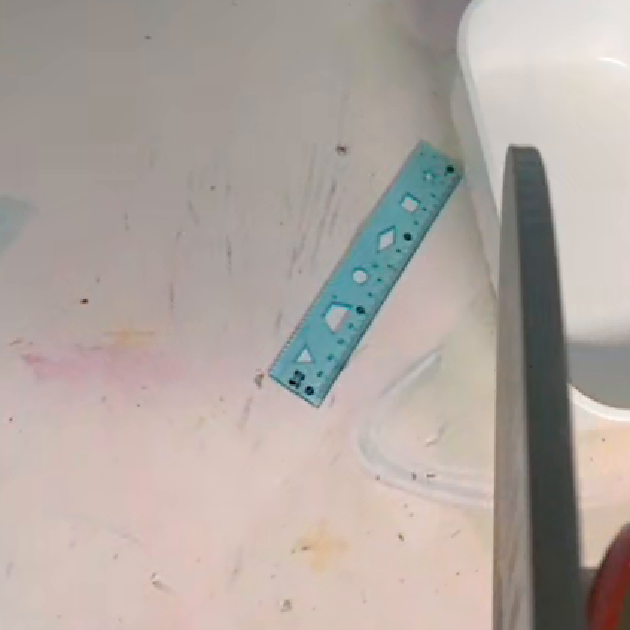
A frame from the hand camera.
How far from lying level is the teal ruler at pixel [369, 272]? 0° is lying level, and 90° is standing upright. 0 degrees
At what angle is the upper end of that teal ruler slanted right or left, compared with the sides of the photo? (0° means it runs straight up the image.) 32 degrees right
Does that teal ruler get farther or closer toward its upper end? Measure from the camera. farther
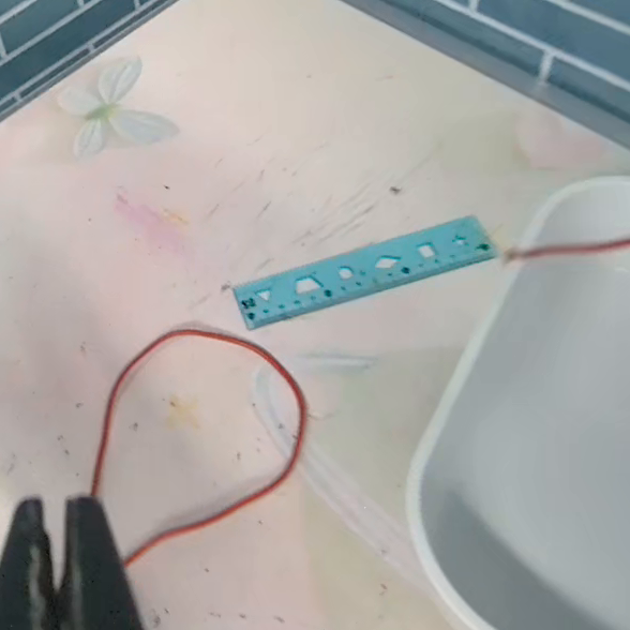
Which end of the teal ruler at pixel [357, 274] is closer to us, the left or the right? the left end
